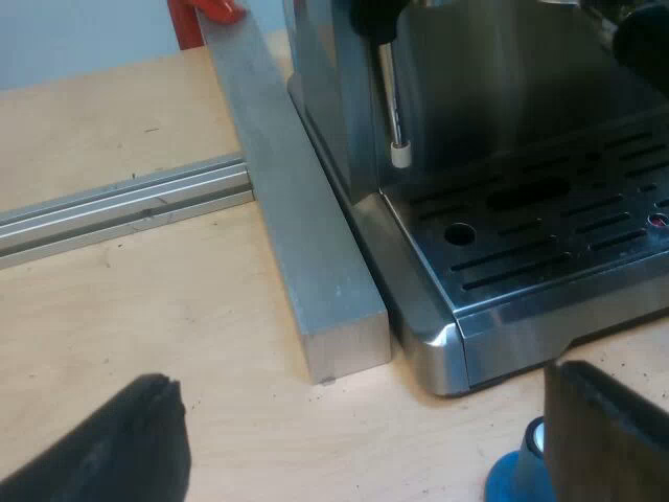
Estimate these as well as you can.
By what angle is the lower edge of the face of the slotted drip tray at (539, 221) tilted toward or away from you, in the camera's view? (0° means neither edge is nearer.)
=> Toward by 48 deg
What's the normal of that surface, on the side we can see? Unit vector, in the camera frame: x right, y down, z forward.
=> [-0.12, -0.71, -0.69]
